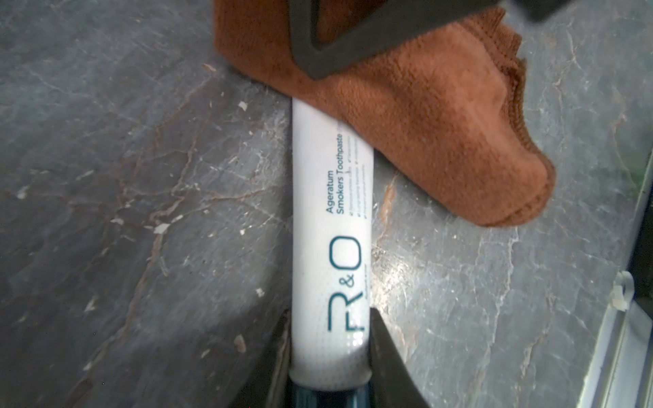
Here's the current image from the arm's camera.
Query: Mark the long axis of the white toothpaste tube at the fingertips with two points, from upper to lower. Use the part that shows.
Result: 332,98 and 330,391
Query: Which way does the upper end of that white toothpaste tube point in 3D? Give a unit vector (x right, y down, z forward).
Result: [0.02, -0.92, 0.39]
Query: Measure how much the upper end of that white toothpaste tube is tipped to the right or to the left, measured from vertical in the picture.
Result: 0°
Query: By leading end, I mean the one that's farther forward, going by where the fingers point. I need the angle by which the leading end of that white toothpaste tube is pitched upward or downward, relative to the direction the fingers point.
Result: up by 39°
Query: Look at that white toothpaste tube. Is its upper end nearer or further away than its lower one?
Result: further away
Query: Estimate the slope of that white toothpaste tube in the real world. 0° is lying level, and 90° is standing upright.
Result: 10°
